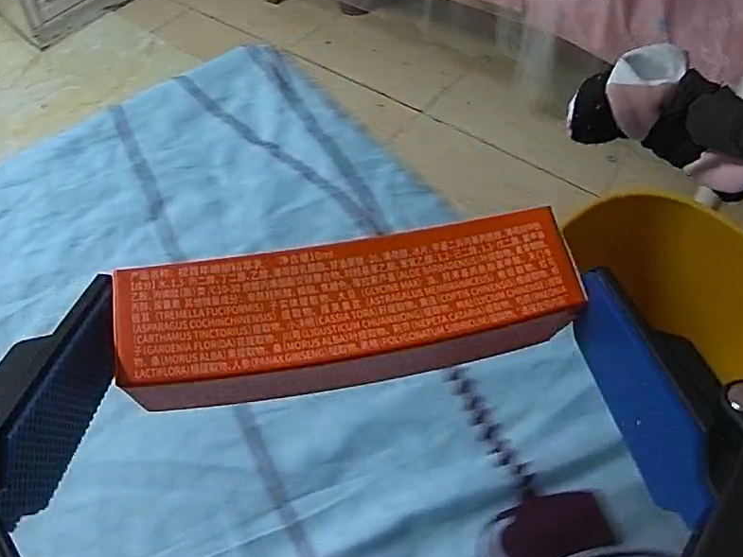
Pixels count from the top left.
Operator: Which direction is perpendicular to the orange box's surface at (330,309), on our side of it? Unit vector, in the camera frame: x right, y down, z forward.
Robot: x=0.10, y=-0.40, z=-0.91
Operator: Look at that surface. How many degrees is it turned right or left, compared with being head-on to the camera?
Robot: 2° right.
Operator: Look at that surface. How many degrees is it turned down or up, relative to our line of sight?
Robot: 21° up.
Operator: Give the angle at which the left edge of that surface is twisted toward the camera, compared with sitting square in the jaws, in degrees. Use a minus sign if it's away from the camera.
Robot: 3
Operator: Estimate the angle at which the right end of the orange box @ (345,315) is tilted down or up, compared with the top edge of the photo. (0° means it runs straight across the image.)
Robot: 10° up.
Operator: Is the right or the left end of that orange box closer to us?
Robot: The left end.
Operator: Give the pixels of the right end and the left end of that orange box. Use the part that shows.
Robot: (576,261) and (110,347)
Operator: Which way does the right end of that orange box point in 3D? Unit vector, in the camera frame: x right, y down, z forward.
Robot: x=0.97, y=-0.18, z=0.18
